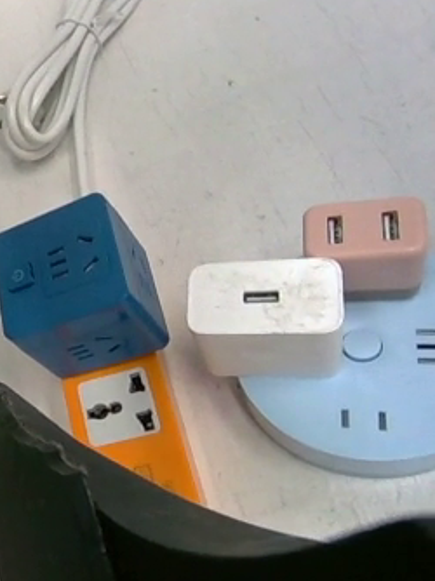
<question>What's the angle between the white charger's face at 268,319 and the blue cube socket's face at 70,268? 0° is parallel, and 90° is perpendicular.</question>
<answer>5°</answer>
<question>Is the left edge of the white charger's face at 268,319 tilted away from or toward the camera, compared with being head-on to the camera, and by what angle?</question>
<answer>Away by 4°</answer>
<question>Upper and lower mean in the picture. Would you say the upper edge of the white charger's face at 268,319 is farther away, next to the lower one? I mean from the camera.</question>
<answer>Yep</answer>
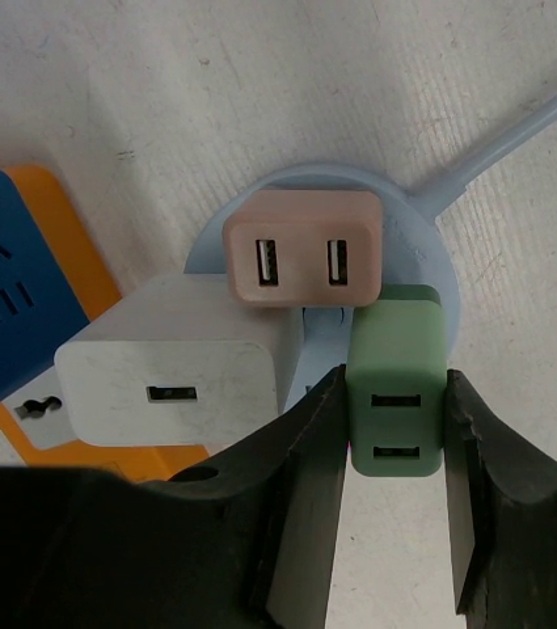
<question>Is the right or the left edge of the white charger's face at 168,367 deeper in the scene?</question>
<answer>Left</answer>
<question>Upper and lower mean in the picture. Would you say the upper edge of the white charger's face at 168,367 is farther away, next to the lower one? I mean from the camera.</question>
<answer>Nope</answer>
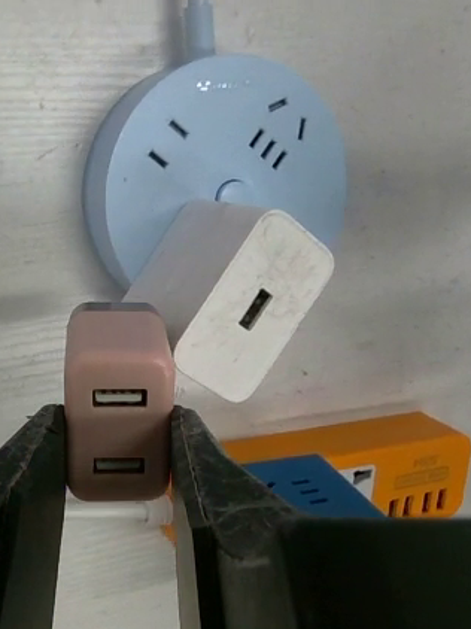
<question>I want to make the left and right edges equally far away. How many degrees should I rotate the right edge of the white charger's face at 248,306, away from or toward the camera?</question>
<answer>Turn it toward the camera by 31°</answer>
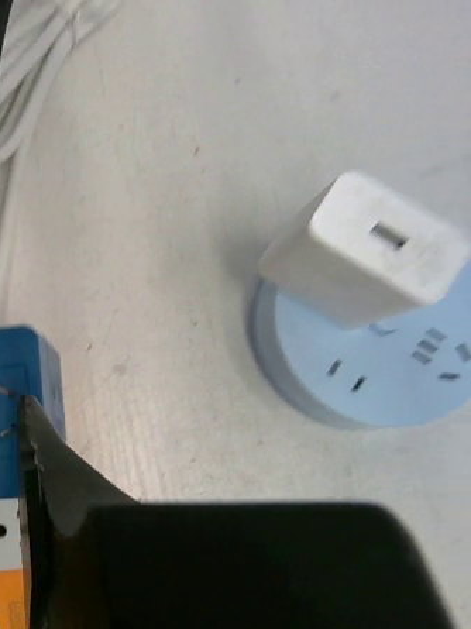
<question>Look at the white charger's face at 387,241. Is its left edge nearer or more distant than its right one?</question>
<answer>Nearer</answer>
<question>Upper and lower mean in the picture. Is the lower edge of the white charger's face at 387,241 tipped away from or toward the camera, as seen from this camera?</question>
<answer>Toward</answer>
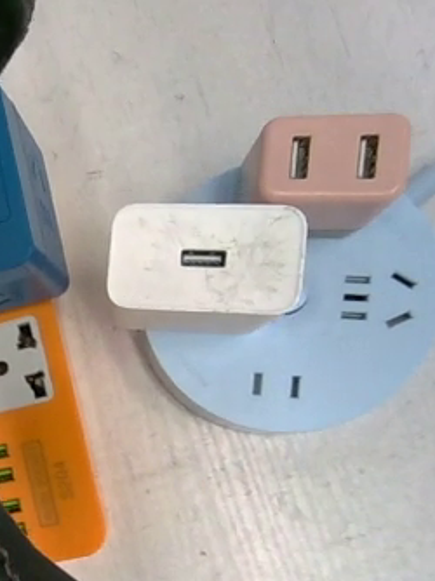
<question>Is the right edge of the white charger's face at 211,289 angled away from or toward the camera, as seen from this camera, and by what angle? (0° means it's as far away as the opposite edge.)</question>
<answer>Away by 7°</answer>
